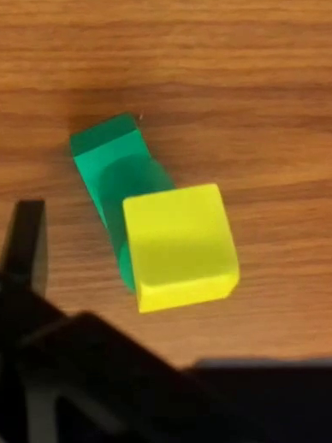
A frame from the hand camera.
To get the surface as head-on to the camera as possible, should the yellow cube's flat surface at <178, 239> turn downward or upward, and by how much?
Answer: turn it 21° down
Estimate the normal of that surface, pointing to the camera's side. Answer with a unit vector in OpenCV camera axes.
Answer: (-0.06, -0.38, -0.92)
